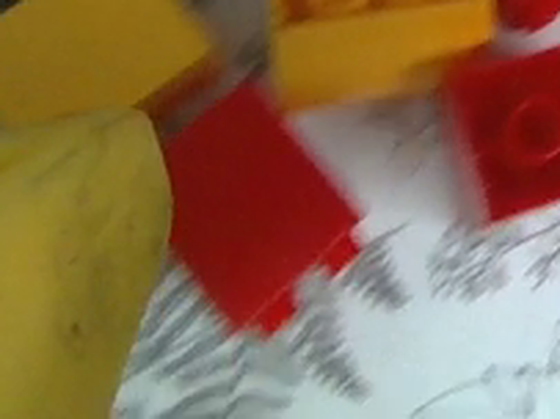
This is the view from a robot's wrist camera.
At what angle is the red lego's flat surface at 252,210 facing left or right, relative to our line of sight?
Left by 6 deg
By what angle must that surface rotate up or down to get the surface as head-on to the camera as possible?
Turn it down by 3 deg
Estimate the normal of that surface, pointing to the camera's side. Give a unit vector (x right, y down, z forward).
[-0.08, -0.05, -1.00]
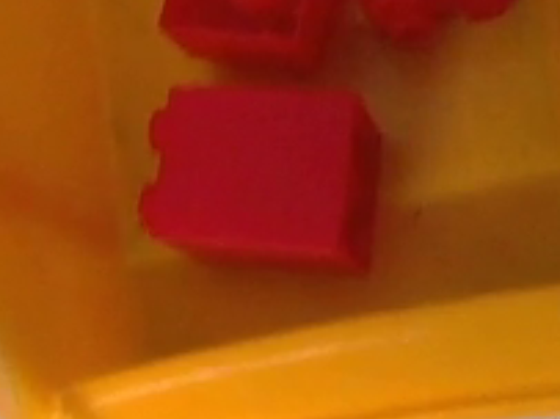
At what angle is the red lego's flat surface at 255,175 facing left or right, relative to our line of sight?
Left by 17 deg
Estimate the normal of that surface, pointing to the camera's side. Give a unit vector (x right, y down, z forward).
[-0.26, -0.18, -0.95]
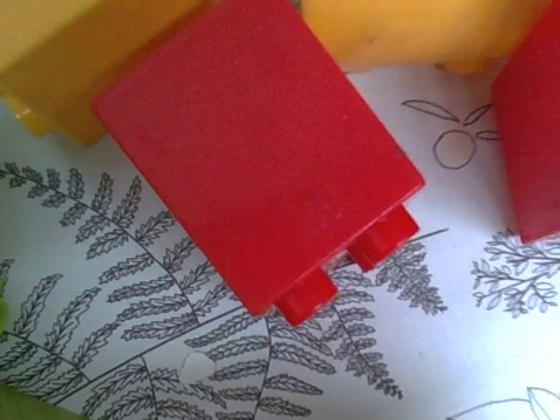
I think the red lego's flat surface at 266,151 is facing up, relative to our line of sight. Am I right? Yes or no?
Yes
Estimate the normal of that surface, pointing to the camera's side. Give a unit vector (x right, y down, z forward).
[-0.08, -0.18, -0.98]
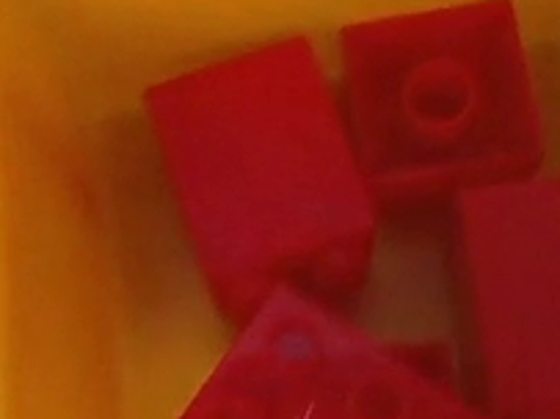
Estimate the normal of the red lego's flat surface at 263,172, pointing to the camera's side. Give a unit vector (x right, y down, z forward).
[-0.07, -0.28, -0.96]
